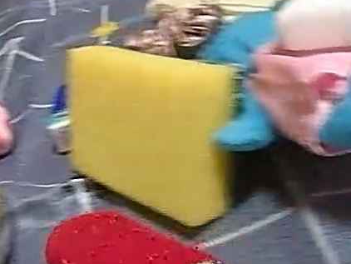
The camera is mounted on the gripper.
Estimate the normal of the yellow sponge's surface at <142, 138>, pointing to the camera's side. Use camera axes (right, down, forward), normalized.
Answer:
x=-0.68, y=0.13, z=-0.72
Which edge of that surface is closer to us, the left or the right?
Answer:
Right.
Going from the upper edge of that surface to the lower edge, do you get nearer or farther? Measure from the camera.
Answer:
Farther.
